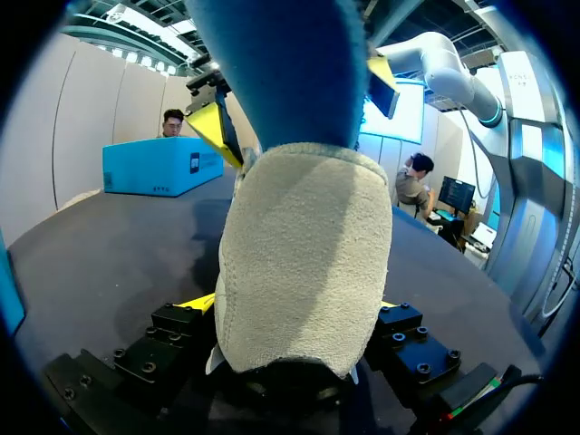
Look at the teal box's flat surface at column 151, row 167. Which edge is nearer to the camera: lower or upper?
the upper edge

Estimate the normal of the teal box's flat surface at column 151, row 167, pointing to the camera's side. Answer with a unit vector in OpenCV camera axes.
[0.02, 0.37, -0.93]

